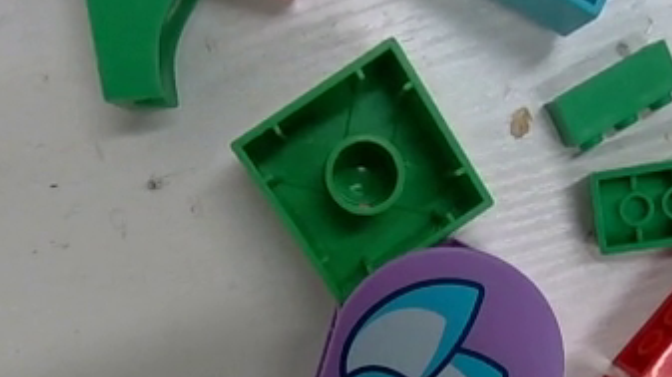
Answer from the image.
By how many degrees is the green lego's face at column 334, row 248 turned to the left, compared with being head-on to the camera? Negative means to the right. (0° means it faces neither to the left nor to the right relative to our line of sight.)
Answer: -1
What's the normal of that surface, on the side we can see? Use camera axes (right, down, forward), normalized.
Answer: (0.01, -0.08, -1.00)
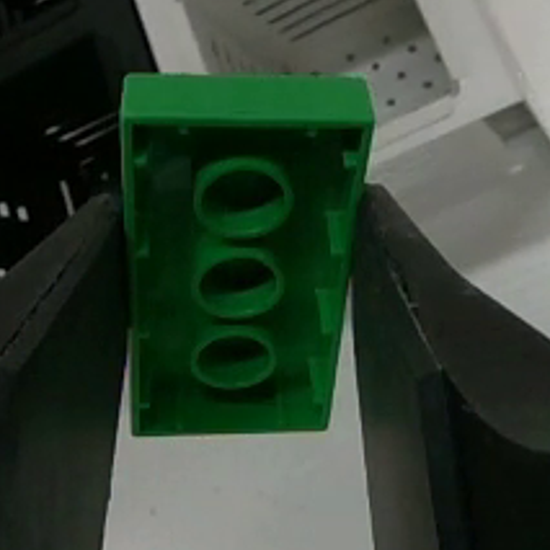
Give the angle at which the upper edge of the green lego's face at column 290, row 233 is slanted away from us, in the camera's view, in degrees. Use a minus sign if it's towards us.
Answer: -40
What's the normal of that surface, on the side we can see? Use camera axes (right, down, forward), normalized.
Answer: (0.08, 0.67, -0.74)
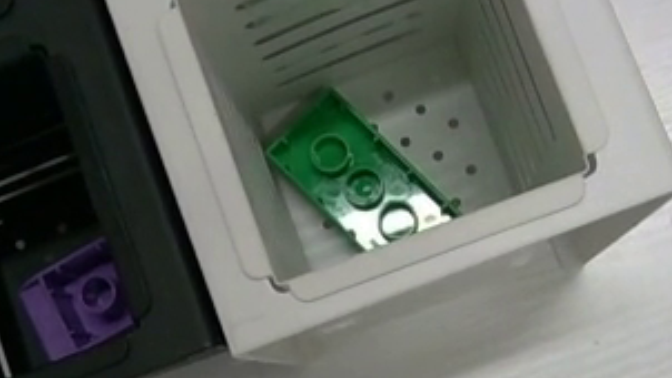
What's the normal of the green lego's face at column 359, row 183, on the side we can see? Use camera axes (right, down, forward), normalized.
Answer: (-0.11, -0.11, -0.99)
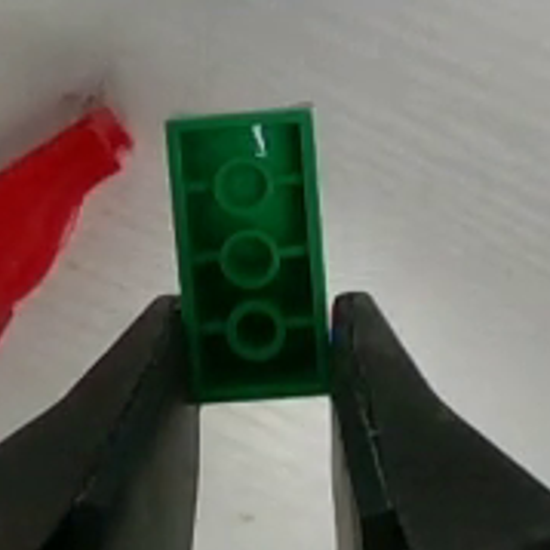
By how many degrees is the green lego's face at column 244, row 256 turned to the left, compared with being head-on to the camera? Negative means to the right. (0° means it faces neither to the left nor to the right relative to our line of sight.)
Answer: 2
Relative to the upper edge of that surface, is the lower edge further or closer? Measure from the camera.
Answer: further
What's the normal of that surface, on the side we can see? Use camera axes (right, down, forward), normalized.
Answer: (0.00, 0.19, -0.98)
